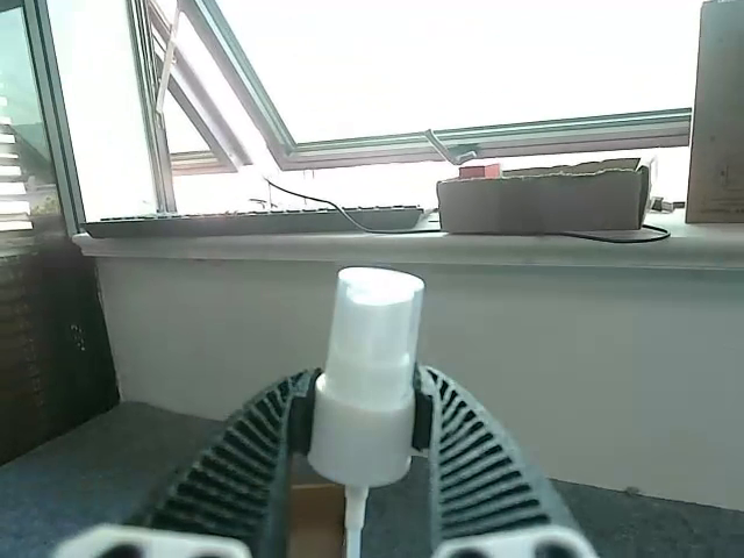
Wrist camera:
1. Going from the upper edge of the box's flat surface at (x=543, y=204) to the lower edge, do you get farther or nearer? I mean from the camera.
farther
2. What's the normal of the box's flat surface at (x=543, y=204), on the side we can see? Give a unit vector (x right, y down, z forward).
[-0.41, 0.29, -0.87]
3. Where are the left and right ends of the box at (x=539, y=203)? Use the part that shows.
(x=438, y=207) and (x=653, y=199)
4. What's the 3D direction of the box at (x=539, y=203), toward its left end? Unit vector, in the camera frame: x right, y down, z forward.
[-0.91, -0.02, 0.42]
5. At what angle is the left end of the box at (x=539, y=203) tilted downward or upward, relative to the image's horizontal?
2° down
